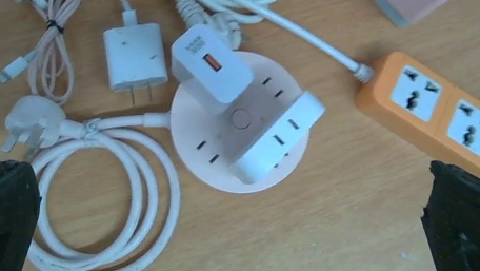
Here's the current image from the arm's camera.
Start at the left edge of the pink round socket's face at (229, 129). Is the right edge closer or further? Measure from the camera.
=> Further.
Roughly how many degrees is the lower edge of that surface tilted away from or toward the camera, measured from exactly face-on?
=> 7 deg toward.
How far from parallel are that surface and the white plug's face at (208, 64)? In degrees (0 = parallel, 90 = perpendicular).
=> 1 deg.
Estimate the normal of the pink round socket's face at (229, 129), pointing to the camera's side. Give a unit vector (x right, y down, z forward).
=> x=0.16, y=-0.11, z=-0.98
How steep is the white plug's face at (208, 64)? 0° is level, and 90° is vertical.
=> 1 deg.
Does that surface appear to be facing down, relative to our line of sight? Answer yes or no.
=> No.
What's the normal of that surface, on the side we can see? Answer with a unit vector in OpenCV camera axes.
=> x=0.15, y=-0.12, z=-0.98
